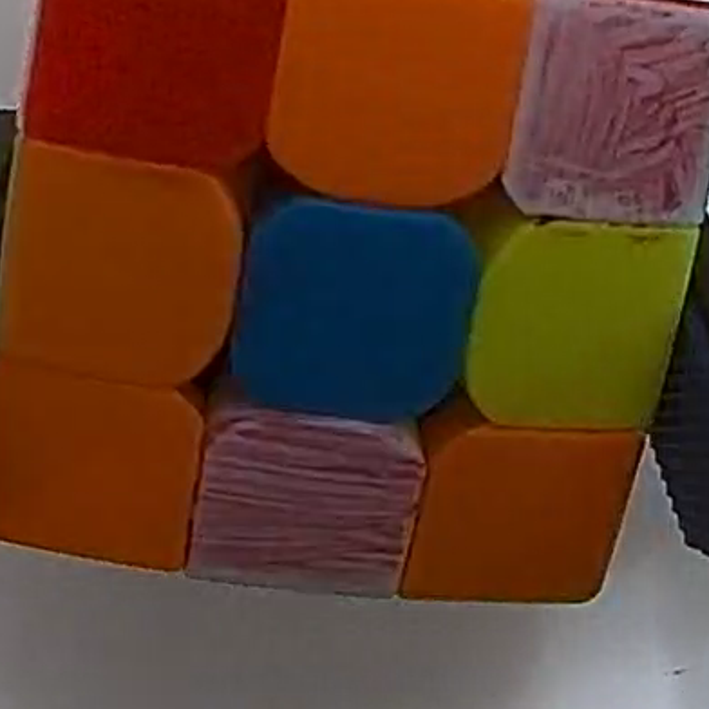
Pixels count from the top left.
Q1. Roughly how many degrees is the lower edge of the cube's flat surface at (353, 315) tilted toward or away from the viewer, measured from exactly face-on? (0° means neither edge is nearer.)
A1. away from the viewer by 20°

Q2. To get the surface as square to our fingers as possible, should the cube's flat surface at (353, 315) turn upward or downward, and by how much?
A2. turn it downward by 19°

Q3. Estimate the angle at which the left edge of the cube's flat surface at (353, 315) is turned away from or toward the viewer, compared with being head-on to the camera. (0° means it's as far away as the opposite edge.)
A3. toward the viewer by 3°

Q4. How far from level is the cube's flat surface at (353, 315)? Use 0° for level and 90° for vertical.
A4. 10°

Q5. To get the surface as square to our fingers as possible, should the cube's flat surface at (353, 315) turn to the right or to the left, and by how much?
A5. 0°

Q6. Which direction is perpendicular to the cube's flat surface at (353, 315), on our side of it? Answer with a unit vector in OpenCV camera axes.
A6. (0.05, 0.38, -0.93)

